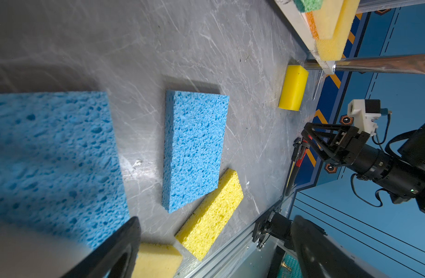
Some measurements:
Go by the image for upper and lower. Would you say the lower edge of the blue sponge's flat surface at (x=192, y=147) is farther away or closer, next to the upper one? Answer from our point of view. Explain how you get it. Normal (right, down, forward): (0.71, 0.29, -0.64)
Result: farther away
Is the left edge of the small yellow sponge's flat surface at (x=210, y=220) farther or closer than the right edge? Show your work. Normal (right, down, forward): (0.71, 0.28, -0.65)
Result: closer
